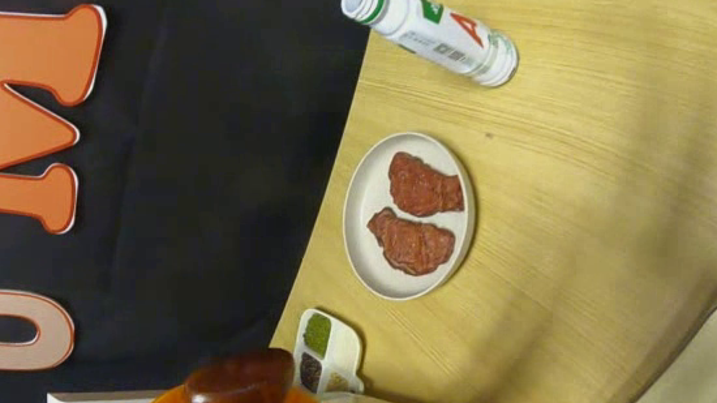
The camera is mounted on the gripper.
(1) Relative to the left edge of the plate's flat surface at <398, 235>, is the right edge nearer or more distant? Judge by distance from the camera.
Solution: nearer
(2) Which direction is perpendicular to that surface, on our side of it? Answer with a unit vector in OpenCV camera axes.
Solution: x=-0.78, y=-0.03, z=-0.63
